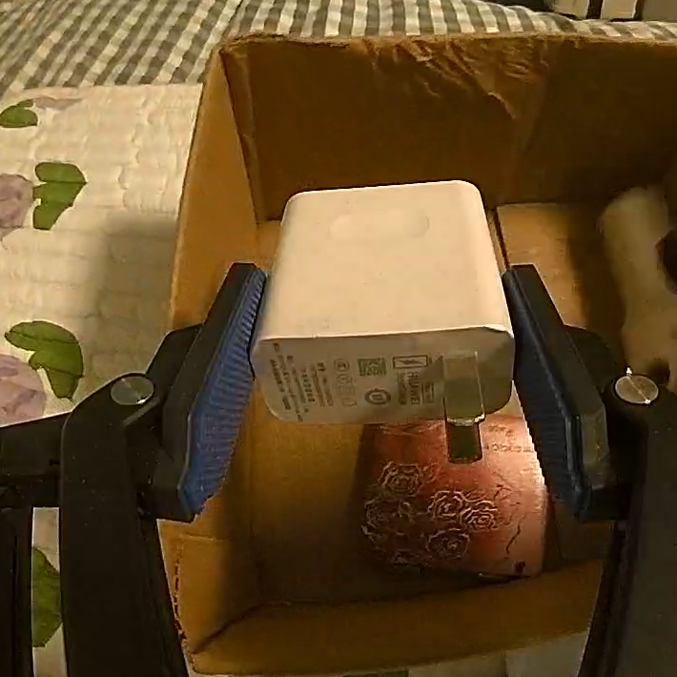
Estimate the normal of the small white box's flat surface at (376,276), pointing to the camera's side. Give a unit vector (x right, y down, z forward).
[-0.14, -0.64, -0.75]
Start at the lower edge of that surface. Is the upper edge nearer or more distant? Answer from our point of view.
More distant.
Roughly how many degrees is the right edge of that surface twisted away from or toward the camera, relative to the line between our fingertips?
Toward by 6 deg.
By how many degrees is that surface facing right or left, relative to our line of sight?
Left by 8 deg.
